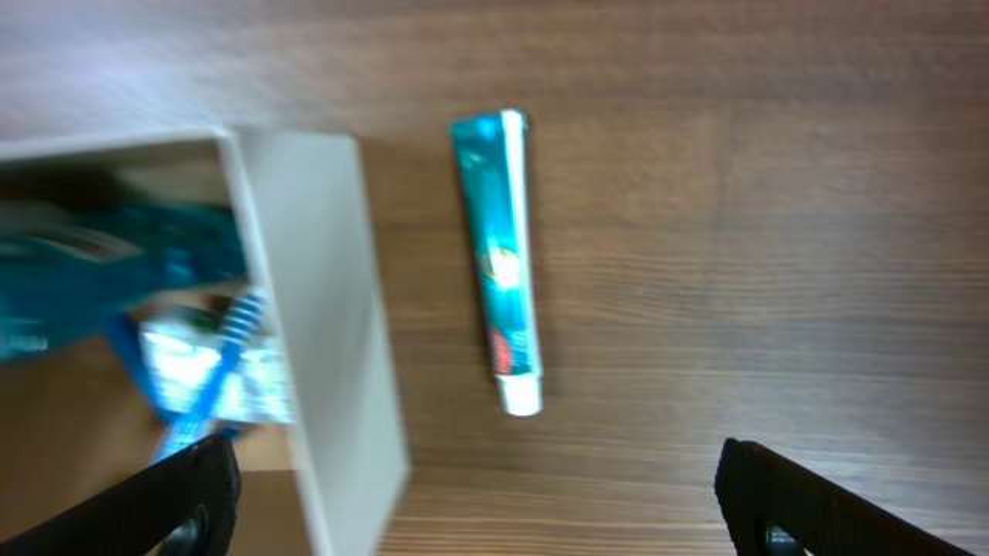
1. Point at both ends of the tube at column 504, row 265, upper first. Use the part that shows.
column 486, row 112 and column 522, row 416
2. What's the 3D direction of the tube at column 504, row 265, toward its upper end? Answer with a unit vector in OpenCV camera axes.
(-0.12, -0.99, -0.11)
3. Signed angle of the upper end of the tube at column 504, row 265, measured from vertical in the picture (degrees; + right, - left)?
-7
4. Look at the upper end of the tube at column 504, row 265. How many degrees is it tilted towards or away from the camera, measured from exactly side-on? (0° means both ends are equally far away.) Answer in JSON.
{"direction": "towards", "degrees": 6}
